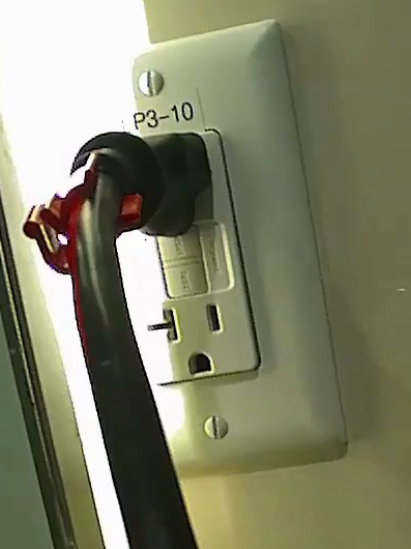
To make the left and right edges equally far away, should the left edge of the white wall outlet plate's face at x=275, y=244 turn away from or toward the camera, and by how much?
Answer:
turn it 5 degrees toward the camera
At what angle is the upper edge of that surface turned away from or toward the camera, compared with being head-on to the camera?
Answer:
2 degrees away from the camera
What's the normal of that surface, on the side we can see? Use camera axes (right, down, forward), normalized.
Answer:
[-0.15, -0.01, -0.99]
